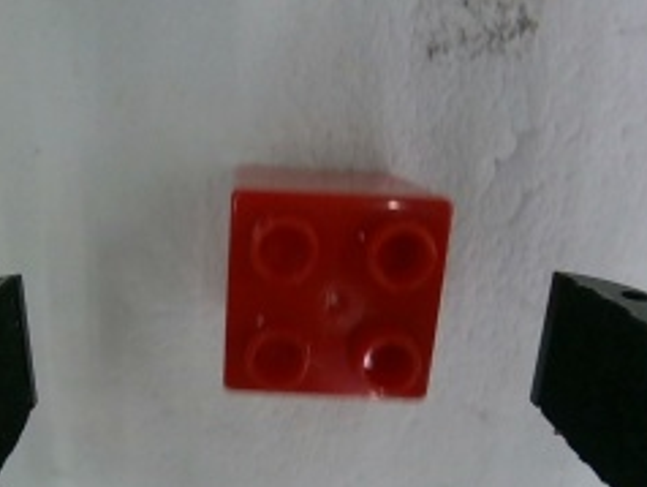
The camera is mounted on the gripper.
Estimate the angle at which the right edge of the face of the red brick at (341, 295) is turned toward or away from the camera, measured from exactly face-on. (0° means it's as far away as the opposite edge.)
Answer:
8° away.
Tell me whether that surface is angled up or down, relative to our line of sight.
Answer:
Down.
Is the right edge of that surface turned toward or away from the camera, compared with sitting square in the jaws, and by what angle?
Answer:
4° toward.
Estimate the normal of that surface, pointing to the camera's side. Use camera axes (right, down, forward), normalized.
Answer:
x=0.11, y=0.15, z=-0.98
